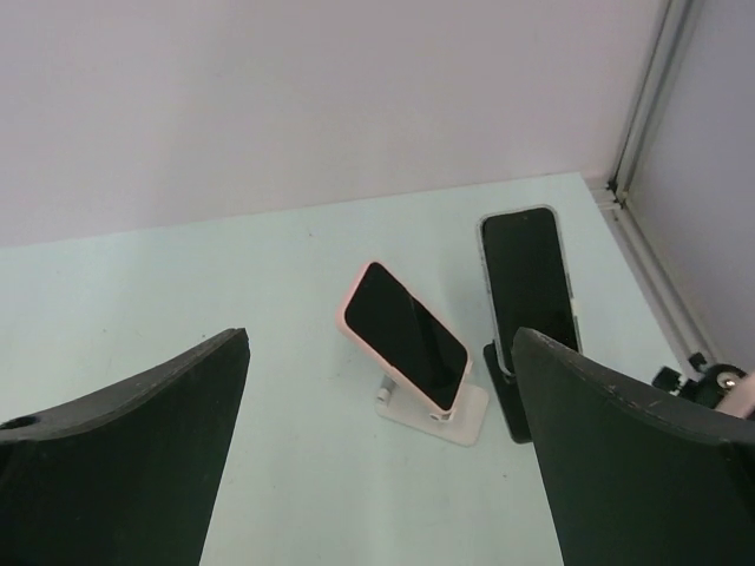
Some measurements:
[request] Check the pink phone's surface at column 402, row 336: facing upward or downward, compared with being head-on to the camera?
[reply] Upward.
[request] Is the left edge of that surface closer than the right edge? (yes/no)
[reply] Yes.
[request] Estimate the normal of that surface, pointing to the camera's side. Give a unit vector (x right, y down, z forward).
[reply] [0.68, -0.28, -0.68]
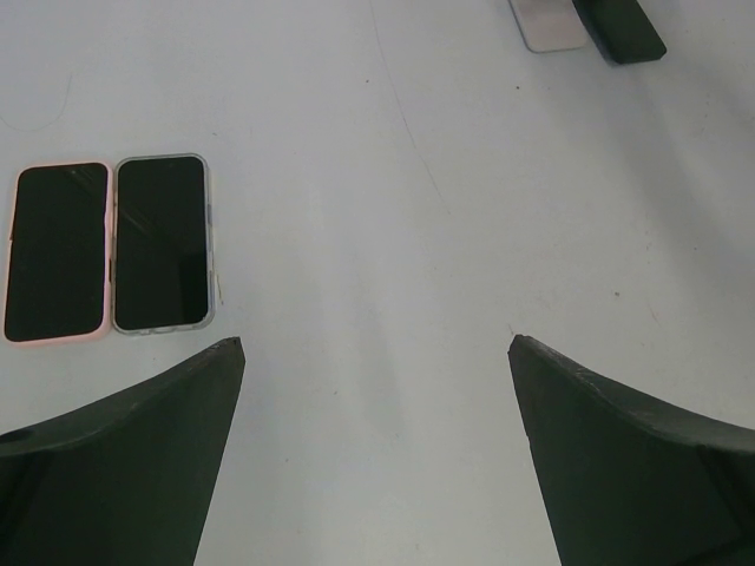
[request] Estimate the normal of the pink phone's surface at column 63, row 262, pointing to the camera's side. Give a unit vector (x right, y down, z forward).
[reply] [0.08, -0.29, -0.95]
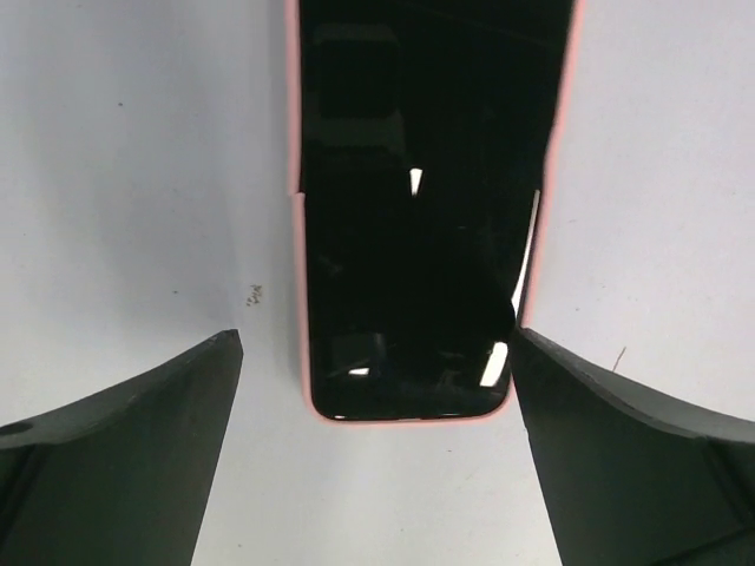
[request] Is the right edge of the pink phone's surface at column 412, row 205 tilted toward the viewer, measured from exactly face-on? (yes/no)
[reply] No.
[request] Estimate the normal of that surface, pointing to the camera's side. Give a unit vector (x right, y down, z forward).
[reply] [0.10, 0.38, -0.92]
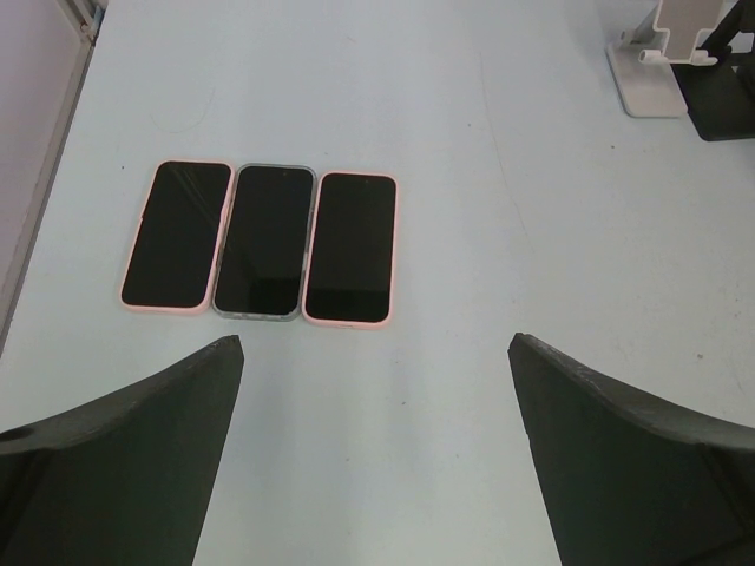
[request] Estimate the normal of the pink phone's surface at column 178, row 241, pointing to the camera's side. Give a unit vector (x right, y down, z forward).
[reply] [0.03, -0.41, -0.91]
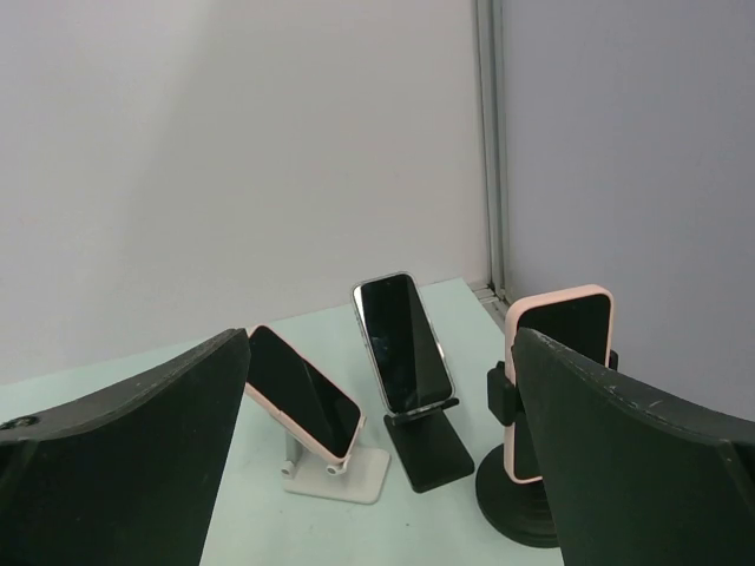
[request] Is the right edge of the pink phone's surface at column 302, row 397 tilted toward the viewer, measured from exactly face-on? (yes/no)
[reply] No.
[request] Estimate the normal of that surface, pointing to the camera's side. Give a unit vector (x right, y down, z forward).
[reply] [0.70, -0.55, -0.46]
